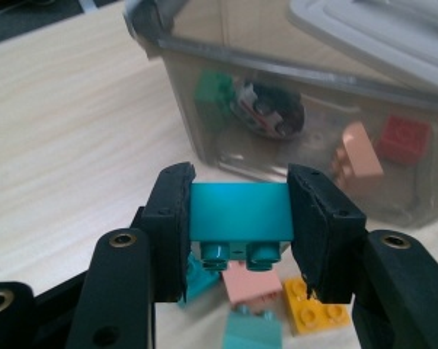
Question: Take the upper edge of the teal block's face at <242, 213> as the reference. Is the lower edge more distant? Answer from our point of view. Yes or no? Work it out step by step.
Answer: Normal (right, down, forward): x=0.06, y=-0.47, z=-0.88
Result: no

